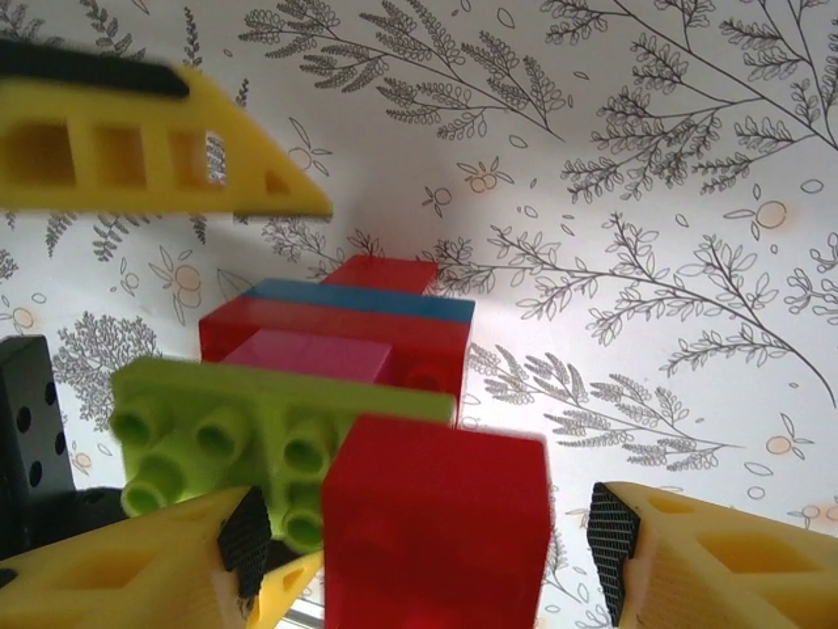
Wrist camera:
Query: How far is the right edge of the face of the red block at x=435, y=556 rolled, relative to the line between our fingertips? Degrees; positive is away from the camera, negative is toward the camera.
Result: -9
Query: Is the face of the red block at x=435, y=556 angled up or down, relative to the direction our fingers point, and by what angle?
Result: Up by 8 deg
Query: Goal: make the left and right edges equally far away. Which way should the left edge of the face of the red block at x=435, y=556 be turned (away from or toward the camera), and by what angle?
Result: Turn it toward the camera by 10 deg
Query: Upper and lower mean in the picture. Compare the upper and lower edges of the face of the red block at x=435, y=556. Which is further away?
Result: Lower
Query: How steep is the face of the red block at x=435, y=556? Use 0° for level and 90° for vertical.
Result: 3 deg
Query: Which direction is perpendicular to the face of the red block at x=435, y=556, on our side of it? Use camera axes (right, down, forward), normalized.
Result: x=-0.16, y=0.29, z=-0.94
